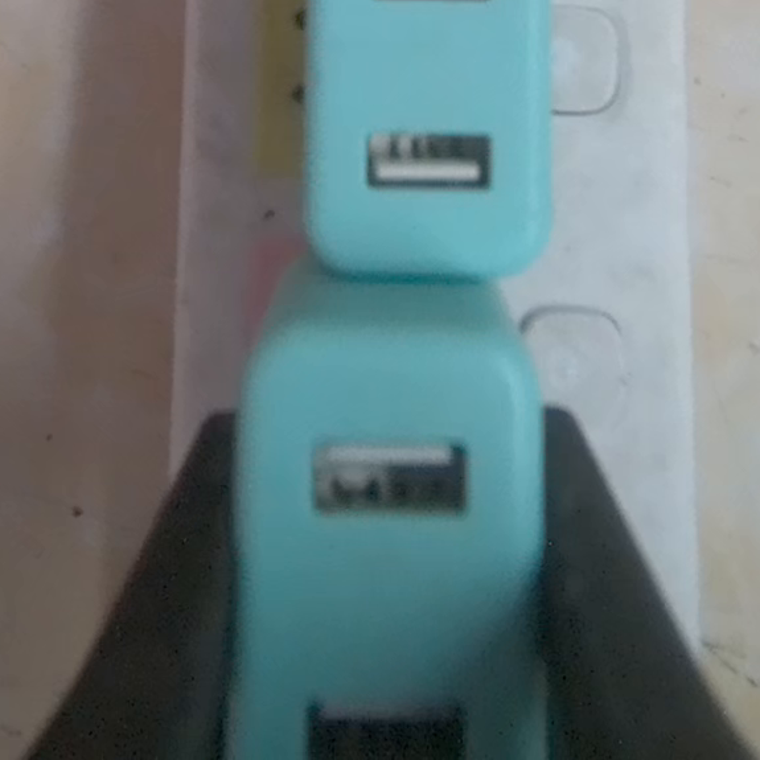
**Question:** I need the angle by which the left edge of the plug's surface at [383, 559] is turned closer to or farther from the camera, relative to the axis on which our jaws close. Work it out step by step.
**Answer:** Normal (right, down, forward): x=-0.02, y=0.31, z=-0.95
Line between the fingertips: x=1.00, y=-0.01, z=0.00
Result: 1° farther from the camera

